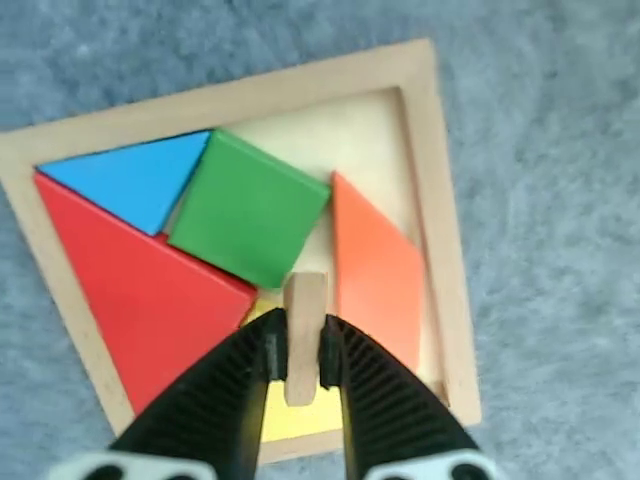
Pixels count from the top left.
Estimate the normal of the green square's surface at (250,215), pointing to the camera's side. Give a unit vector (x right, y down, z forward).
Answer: x=0.00, y=0.28, z=-0.96
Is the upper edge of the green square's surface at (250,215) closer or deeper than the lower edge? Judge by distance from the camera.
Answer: closer
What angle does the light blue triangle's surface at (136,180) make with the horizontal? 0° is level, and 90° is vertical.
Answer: 2°
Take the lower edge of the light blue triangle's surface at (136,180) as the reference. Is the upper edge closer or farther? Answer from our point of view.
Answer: closer
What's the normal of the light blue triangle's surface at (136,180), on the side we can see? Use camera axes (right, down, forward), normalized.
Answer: x=0.02, y=0.27, z=-0.96
